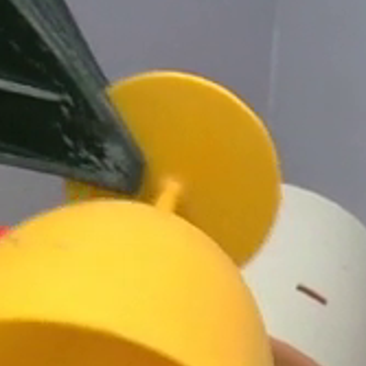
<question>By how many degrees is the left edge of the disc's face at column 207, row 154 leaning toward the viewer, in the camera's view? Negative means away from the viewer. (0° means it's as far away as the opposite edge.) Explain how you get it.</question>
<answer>Normal (right, down, forward): (-0.04, 0.20, -0.98)
Result: -1</answer>
